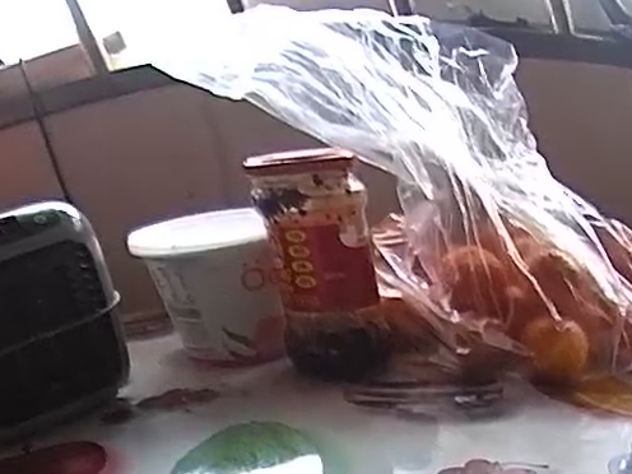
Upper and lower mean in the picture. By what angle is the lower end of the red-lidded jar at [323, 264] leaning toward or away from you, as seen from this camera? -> 12 degrees away from me
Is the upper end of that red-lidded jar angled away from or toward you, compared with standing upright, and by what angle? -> 2 degrees away from me
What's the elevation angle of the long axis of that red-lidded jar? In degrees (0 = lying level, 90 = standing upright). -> 88 degrees
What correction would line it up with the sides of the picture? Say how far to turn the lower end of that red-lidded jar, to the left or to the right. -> turn it 12 degrees to the left
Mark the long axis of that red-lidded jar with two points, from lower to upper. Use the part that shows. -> [345, 380] and [295, 150]
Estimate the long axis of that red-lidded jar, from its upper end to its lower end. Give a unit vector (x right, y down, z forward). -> [0.16, 0.97, 0.17]
